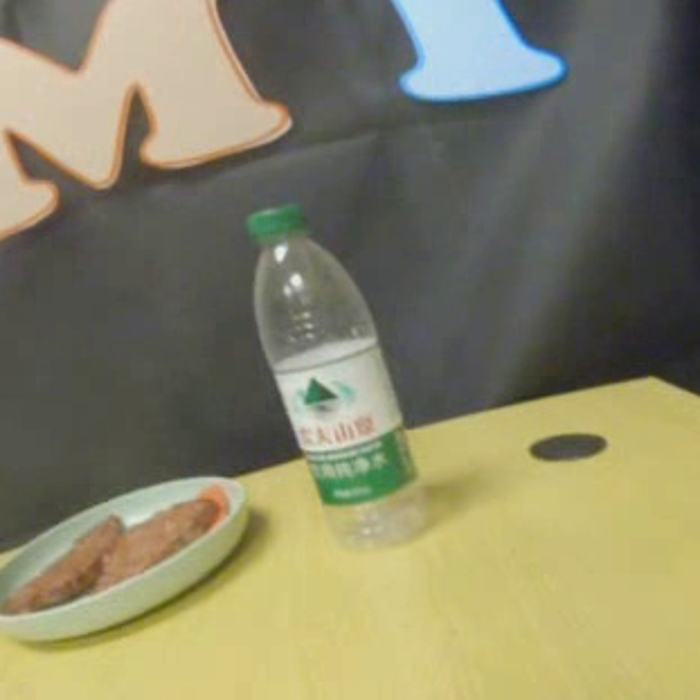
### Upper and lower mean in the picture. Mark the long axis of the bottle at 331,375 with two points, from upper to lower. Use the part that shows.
274,208 and 386,545

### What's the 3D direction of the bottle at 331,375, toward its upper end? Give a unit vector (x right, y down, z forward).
[-0.26, -0.96, -0.04]

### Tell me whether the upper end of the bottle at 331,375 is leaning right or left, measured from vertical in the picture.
left

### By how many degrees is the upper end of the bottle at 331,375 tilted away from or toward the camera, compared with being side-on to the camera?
4° toward the camera

